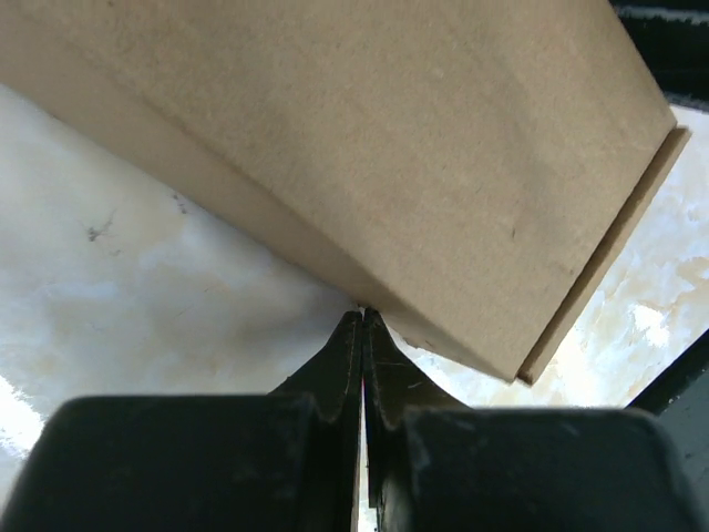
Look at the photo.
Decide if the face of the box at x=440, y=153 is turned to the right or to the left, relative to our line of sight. Right.
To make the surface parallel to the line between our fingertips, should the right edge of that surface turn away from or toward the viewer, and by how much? Turn it 23 deg toward the viewer.
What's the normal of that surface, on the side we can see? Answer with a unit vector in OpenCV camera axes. [0.36, 0.19, -0.91]
